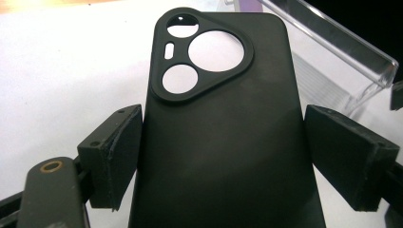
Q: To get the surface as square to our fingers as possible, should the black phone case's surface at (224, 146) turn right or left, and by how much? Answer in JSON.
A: {"turn": "none", "degrees": 0}
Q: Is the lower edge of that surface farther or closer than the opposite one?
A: closer
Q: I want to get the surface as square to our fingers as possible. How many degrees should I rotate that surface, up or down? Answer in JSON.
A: {"turn": "down", "degrees": 37}
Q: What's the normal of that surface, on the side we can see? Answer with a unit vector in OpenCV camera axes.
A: (0.00, -0.34, -0.94)
